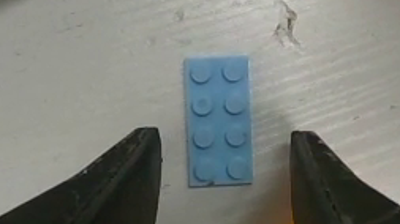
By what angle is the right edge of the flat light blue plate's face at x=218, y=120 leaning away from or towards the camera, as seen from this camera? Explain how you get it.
Normal (right, down, forward): x=0.00, y=-0.01, z=-1.00
Result: Away from the camera by 2 degrees.
